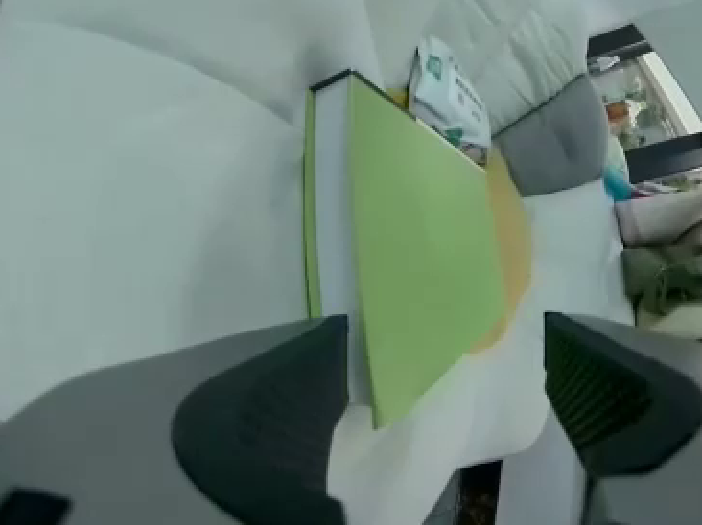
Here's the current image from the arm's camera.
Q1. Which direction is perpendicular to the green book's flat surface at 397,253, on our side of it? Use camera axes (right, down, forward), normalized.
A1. [0.73, -0.05, -0.68]

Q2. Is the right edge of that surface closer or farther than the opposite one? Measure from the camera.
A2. farther

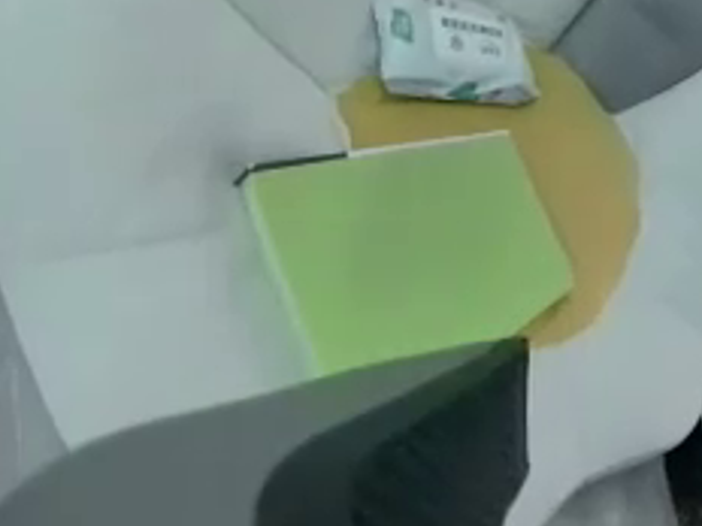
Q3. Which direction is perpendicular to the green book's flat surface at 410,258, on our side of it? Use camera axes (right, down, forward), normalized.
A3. [0.43, -0.20, -0.88]

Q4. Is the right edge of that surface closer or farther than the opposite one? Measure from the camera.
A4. farther

